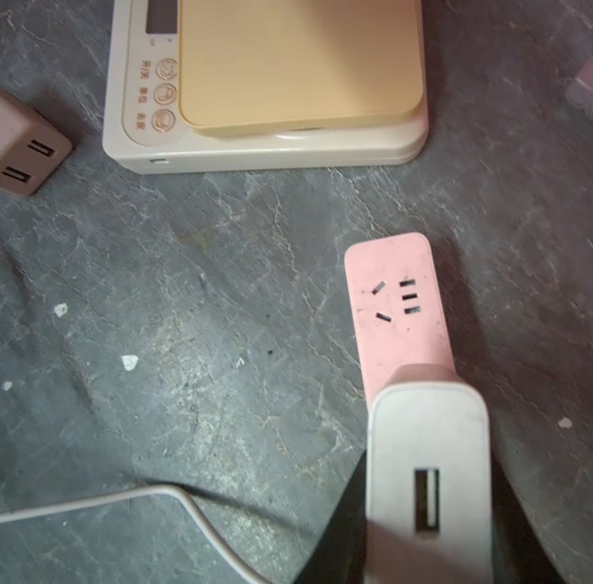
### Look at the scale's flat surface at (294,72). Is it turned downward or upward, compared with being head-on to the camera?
up

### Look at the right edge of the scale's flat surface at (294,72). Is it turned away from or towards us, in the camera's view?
towards

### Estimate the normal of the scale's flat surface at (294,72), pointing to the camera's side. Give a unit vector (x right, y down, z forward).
x=-0.31, y=-0.12, z=-0.94

